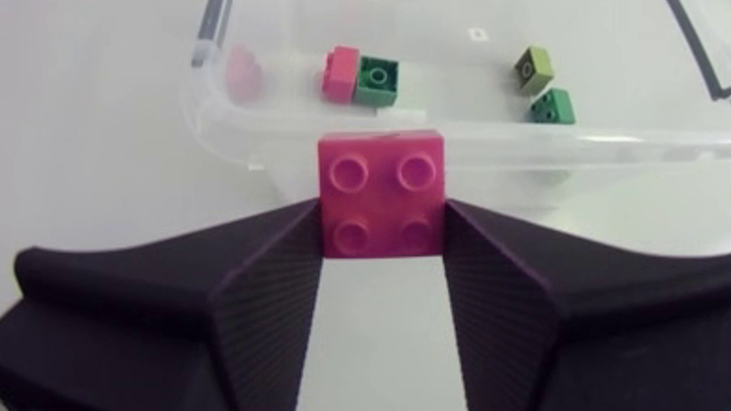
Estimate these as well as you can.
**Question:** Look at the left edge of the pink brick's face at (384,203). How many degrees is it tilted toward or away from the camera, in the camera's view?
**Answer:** Toward by 2°.

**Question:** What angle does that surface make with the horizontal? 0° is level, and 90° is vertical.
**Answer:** 33°.

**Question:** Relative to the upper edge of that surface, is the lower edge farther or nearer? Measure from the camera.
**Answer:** Farther.

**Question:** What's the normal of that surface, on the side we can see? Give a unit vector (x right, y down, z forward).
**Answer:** [-0.01, 0.27, -0.96]

